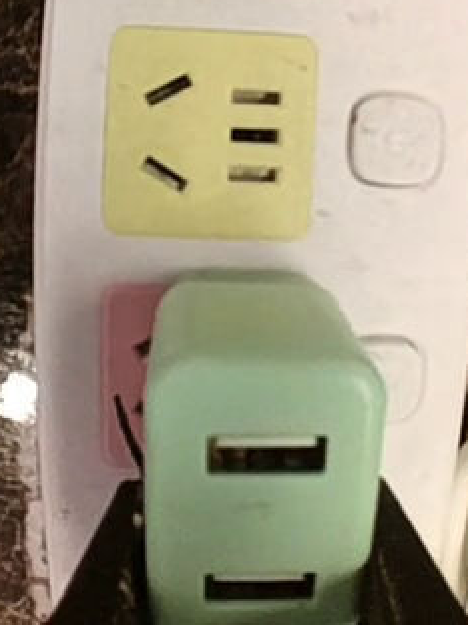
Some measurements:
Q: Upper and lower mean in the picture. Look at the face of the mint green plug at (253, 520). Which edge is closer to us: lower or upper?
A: The upper edge.
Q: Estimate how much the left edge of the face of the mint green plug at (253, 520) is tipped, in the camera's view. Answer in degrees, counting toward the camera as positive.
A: 4
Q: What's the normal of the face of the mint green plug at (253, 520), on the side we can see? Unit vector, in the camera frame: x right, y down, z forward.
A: x=0.04, y=0.23, z=-0.97
